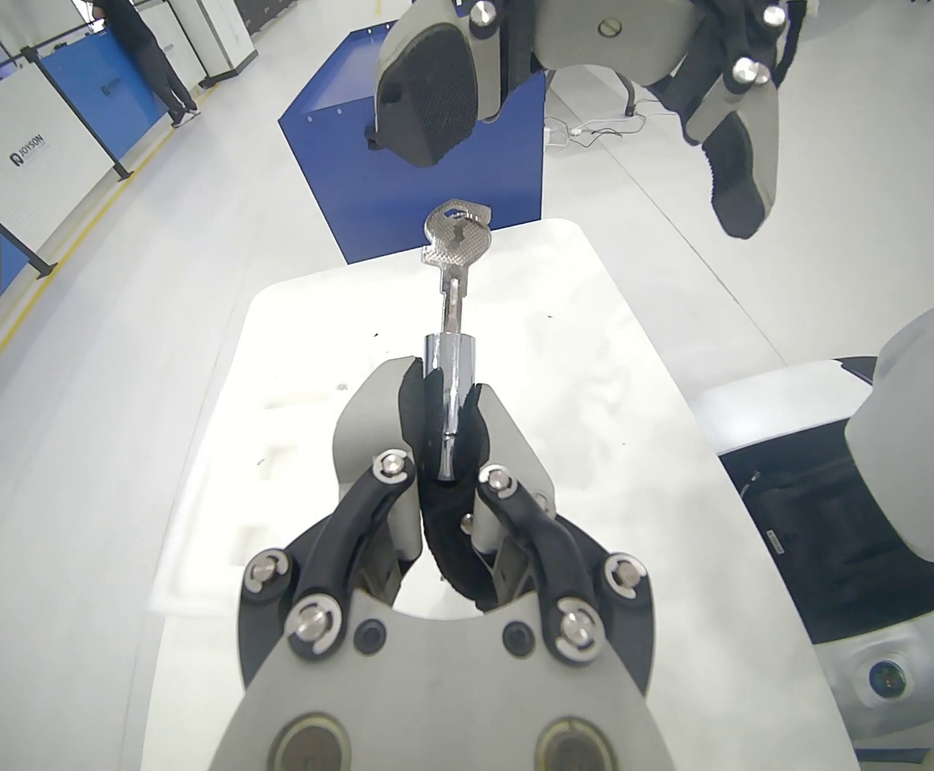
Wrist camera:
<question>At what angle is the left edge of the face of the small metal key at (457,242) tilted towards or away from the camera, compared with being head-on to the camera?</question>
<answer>4° towards.</answer>
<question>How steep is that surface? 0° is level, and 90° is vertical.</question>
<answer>34°.</answer>
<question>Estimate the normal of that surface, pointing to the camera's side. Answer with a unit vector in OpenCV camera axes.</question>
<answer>(0.10, -0.06, -0.99)</answer>
